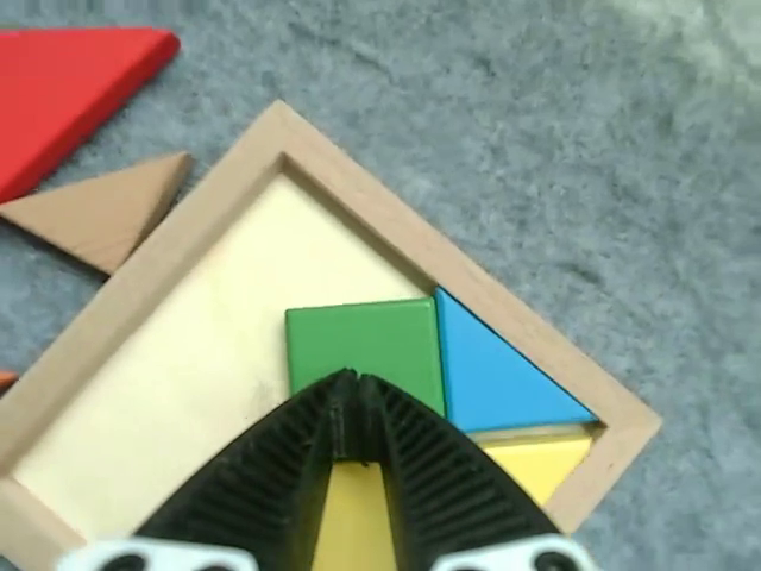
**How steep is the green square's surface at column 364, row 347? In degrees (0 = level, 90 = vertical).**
6 degrees

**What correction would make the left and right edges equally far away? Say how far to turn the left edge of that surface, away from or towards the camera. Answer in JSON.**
{"turn": "towards", "degrees": 5}

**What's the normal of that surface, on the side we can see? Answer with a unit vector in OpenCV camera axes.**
(-0.06, 0.00, -1.00)

